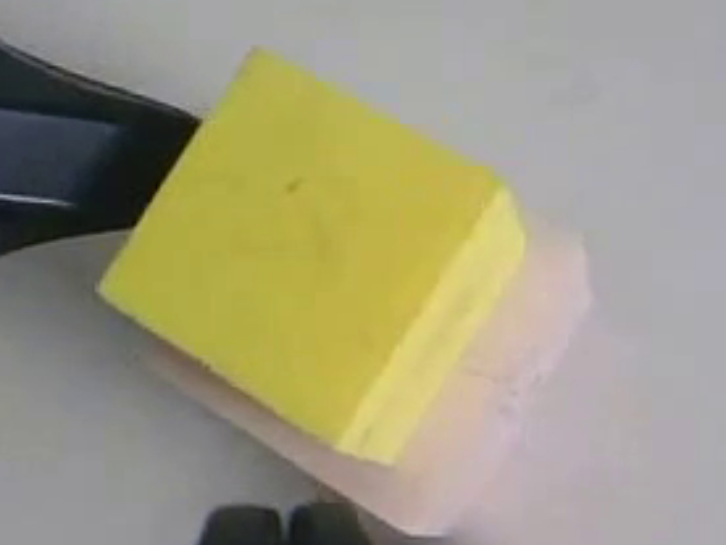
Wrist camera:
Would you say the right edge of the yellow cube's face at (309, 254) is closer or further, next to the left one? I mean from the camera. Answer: closer
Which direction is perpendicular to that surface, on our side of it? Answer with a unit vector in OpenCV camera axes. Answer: x=-0.22, y=-0.22, z=-0.95
